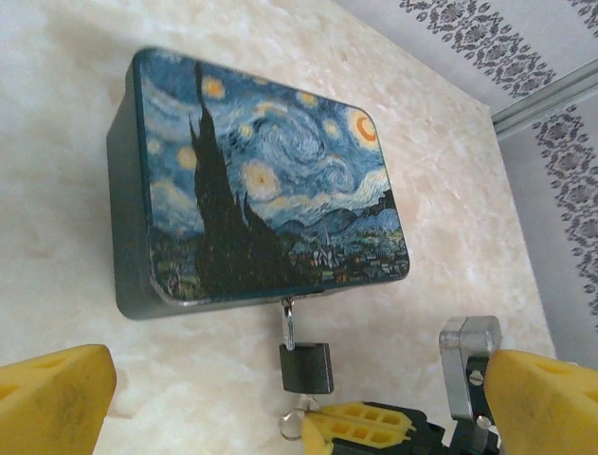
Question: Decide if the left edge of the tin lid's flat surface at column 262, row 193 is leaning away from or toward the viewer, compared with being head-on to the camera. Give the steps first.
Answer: Normal (right, down, forward): x=0.60, y=-0.30, z=-0.74
Result: toward

